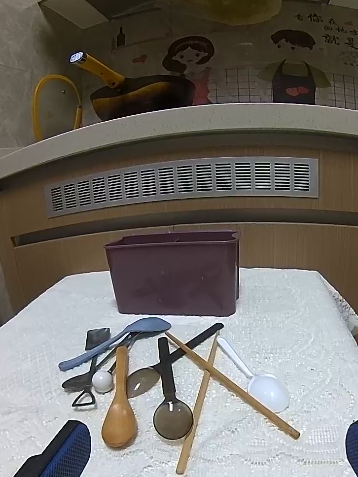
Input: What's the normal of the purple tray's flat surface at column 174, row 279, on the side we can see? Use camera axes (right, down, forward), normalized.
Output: [-0.27, 0.22, -0.94]
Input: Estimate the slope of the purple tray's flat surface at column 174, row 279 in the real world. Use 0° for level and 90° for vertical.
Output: 89°
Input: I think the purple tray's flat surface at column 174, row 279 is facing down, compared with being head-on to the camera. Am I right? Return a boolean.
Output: True
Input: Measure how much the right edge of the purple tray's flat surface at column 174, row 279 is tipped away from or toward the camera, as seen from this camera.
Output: 17° toward the camera
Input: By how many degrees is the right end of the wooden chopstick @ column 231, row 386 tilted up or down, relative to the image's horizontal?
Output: 38° down
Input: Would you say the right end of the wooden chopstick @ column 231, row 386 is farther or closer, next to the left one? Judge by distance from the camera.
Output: Closer
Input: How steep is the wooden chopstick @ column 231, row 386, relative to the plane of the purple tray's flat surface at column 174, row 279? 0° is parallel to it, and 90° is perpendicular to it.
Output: 44°
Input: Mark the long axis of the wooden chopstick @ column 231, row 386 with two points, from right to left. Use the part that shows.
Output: column 299, row 436 and column 164, row 333
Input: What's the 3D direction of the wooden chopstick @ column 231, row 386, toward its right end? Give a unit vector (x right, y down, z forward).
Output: [0.50, 0.13, -0.85]
